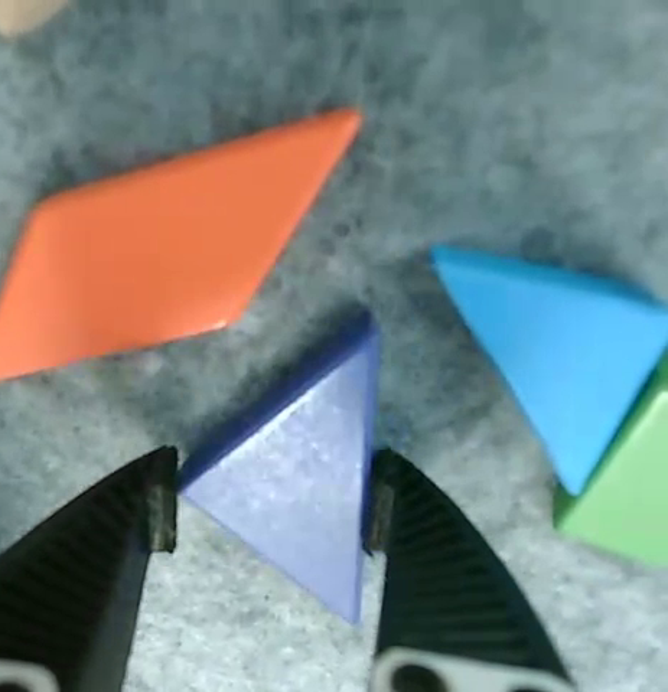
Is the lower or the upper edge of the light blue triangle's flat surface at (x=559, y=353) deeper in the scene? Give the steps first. Normal (right, down, forward): (0.00, 0.46, -0.89)
Result: Lower
